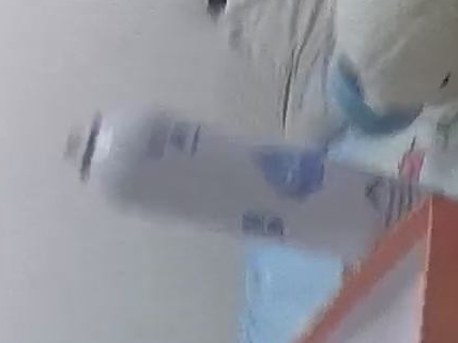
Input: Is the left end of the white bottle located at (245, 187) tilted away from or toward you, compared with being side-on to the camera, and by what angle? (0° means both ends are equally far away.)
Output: 5 degrees toward
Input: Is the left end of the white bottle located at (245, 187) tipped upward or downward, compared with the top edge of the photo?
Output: up
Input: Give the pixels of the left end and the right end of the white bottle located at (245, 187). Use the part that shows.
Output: (65, 151) and (426, 229)
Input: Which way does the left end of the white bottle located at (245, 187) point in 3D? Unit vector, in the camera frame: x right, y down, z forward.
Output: (-0.97, -0.23, -0.06)
